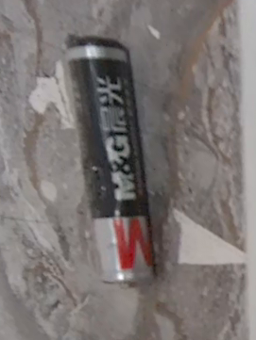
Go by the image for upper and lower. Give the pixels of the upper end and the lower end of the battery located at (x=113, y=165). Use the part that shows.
(x=93, y=37) and (x=132, y=282)

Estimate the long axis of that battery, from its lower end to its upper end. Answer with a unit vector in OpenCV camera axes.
[-0.10, -0.99, 0.06]

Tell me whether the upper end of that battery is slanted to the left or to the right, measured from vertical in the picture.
Left

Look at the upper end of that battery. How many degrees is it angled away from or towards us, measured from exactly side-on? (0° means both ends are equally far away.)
4° away

